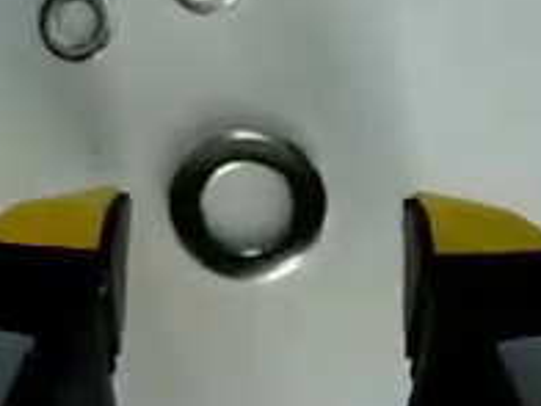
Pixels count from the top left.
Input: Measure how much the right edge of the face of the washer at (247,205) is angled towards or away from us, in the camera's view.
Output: 0°.
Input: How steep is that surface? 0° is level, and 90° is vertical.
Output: 0°.
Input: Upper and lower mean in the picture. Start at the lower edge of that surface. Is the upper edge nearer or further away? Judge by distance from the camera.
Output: Nearer.
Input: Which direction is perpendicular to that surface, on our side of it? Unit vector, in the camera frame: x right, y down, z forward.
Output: x=0.04, y=0.19, z=-0.98
